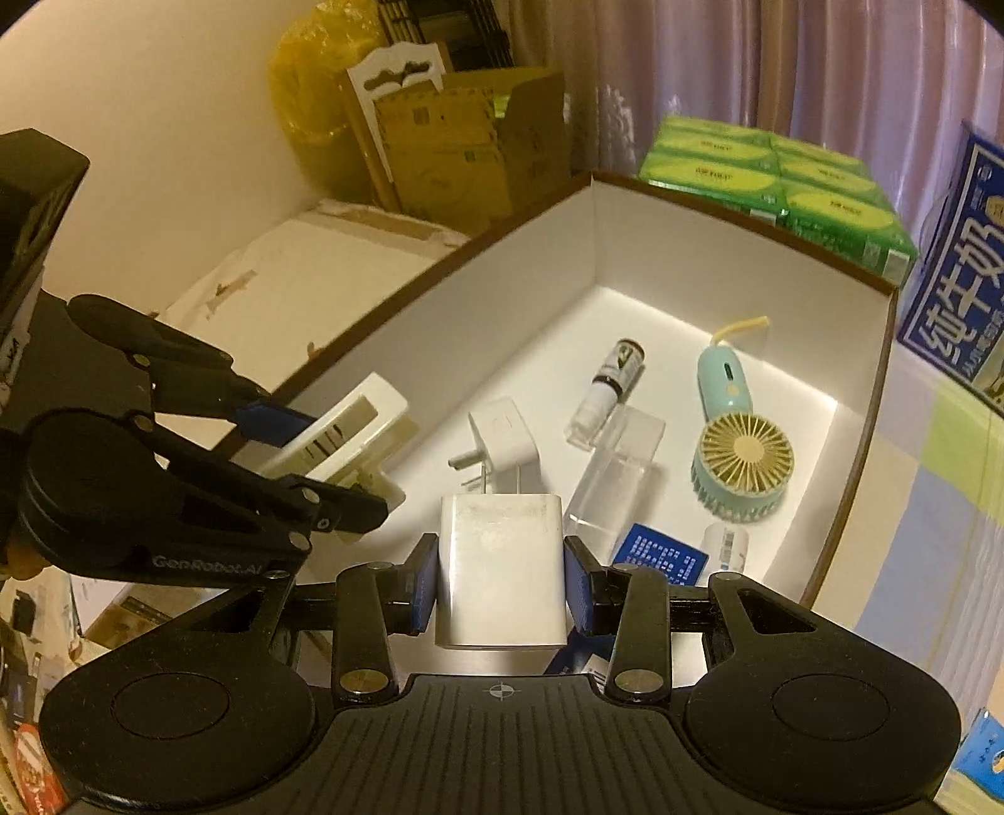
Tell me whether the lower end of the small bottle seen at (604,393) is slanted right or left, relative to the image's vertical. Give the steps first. Ends: lower (572,445); upper (635,341)
Result: Left.
